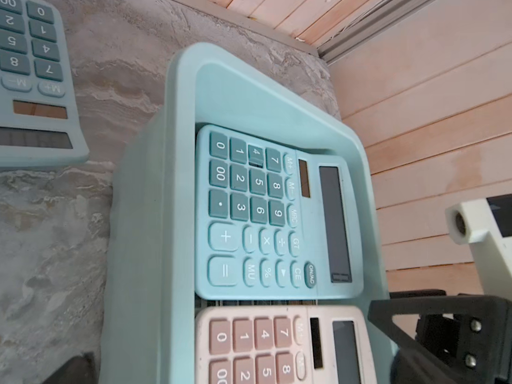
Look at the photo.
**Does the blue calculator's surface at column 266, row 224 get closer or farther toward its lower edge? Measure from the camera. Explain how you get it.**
Normal (right, down, forward): [0.60, -0.28, -0.74]
Result: closer

